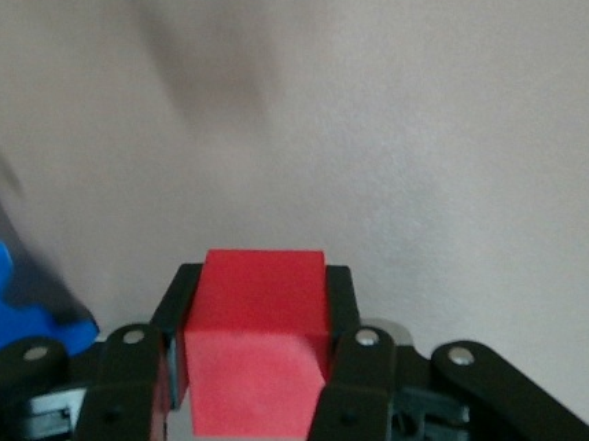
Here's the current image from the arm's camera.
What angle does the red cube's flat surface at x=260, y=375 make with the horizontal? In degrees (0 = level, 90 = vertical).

3°

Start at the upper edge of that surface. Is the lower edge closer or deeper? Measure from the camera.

deeper

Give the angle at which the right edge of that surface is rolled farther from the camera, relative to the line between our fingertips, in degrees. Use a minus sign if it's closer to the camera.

-4

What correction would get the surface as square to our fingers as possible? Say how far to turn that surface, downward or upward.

turn it 11° upward

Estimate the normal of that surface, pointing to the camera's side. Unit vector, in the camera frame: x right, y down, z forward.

x=-0.07, y=0.46, z=-0.89

